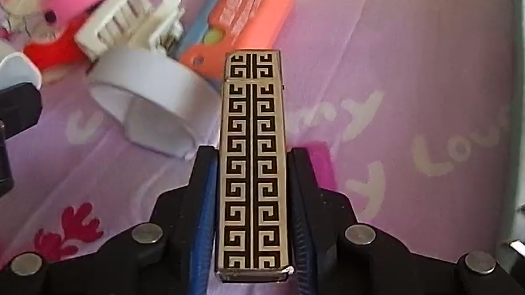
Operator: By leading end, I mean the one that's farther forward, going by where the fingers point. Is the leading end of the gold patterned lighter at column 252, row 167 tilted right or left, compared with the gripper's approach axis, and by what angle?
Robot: right by 1°
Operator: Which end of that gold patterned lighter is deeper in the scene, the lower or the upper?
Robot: upper
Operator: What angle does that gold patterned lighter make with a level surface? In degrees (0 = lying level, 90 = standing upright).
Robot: 10°
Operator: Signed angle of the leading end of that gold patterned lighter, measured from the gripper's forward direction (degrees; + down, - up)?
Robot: -28
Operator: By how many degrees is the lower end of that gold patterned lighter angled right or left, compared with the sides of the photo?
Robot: left by 1°
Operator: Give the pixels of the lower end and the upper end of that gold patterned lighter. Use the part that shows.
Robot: column 251, row 282 and column 253, row 50
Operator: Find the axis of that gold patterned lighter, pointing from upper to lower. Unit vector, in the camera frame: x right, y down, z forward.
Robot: (0.01, 0.83, -0.56)
